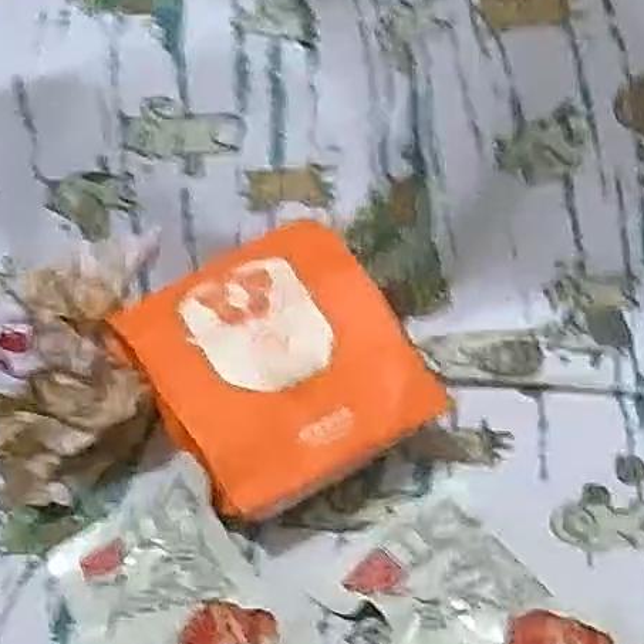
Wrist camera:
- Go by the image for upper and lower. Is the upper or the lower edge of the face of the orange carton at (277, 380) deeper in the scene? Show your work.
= Normal (right, down, forward): (0.16, -0.47, -0.87)
Result: the upper edge
